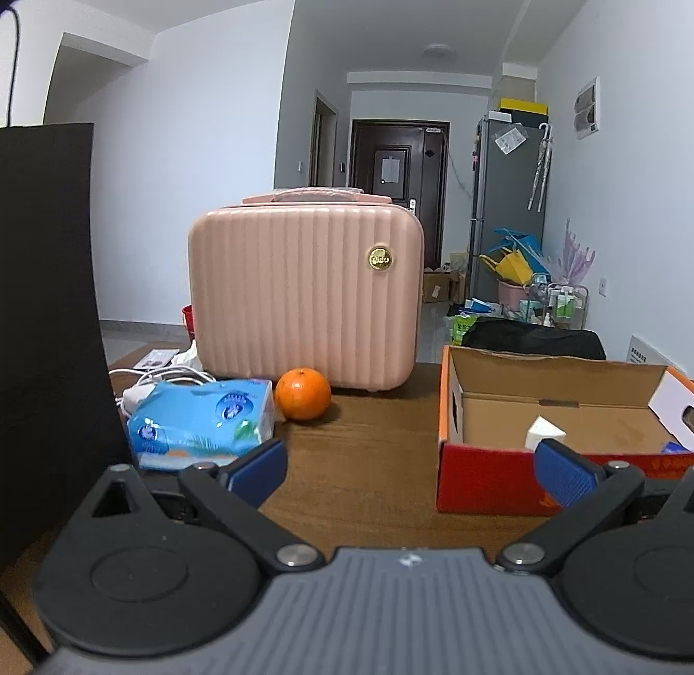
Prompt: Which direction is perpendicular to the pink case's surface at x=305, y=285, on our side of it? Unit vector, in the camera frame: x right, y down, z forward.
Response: x=-0.17, y=0.31, z=-0.94

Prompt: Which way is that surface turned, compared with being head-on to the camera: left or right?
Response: Left

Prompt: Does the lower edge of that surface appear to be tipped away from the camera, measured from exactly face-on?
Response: Yep

